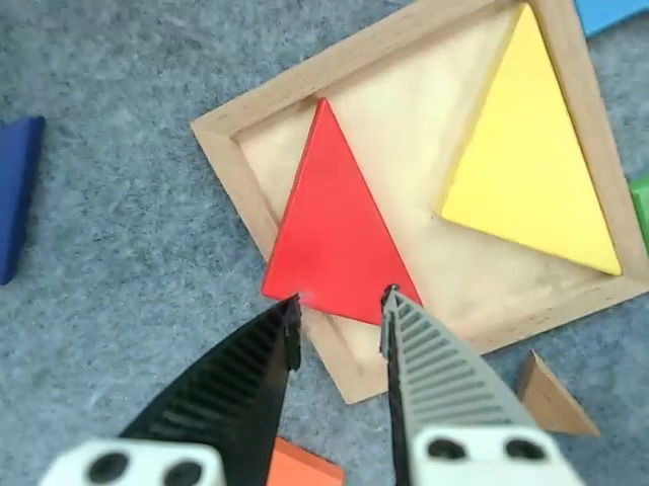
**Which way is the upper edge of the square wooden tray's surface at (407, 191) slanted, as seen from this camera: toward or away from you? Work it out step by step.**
Normal (right, down, forward): [-0.03, 0.32, -0.95]
Result: toward

